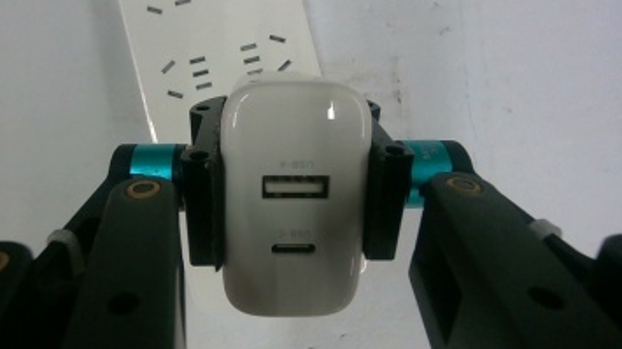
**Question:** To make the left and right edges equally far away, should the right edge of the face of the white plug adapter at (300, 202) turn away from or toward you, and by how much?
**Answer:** Turn it toward me by 6°

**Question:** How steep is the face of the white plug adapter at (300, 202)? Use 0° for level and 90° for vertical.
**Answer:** 14°

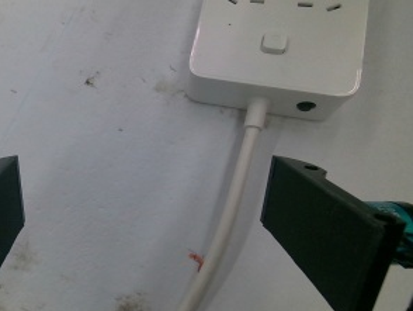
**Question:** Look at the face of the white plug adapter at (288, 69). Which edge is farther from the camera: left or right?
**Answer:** Right

